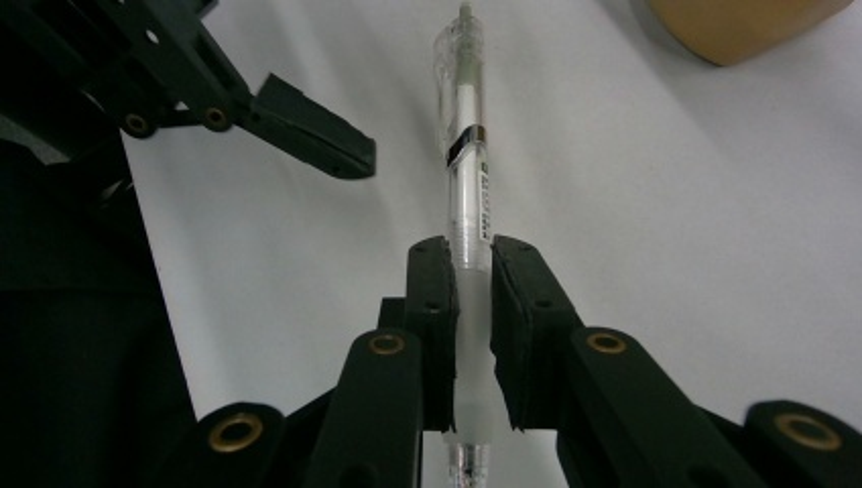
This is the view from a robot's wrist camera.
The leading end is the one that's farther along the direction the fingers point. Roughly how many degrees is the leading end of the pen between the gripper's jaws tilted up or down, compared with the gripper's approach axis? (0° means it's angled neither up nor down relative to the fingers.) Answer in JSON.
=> {"direction": "up", "degrees": 60}
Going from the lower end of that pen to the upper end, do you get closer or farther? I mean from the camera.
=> farther
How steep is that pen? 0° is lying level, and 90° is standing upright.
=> 2 deg
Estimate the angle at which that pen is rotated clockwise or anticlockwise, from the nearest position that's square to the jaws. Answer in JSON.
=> {"direction": "anticlockwise", "degrees": 1}
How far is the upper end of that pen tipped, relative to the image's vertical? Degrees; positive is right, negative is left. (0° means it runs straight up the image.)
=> -2
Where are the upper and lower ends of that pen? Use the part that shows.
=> column 463, row 3 and column 476, row 487
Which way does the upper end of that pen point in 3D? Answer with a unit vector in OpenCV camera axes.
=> [-0.01, -0.97, 0.23]
